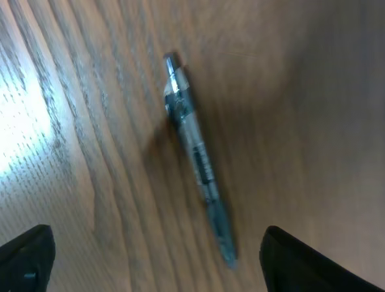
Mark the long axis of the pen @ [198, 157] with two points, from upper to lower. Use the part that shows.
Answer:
[164, 55] and [234, 267]
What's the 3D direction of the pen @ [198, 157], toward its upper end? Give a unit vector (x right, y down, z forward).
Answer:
[-0.30, -0.90, -0.31]
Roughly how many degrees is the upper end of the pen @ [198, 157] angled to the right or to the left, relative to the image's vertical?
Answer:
18 degrees left
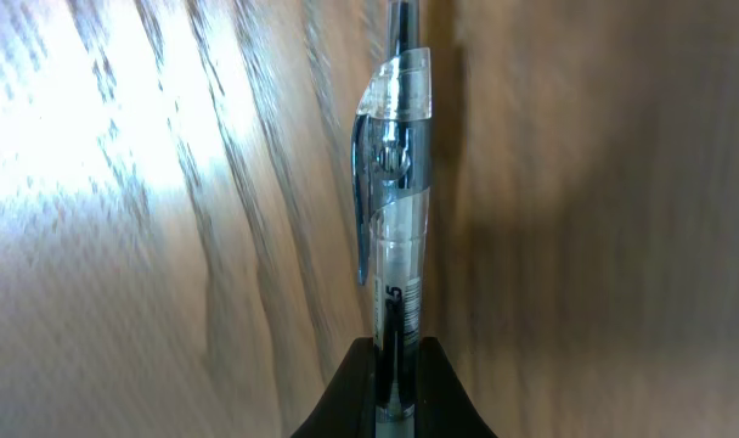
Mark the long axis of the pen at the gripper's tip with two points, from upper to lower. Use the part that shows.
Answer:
[396, 0] and [393, 433]
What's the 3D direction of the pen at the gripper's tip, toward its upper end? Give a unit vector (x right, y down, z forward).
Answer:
[-0.01, -0.98, -0.19]
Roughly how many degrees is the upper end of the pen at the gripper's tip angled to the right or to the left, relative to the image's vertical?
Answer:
0 degrees
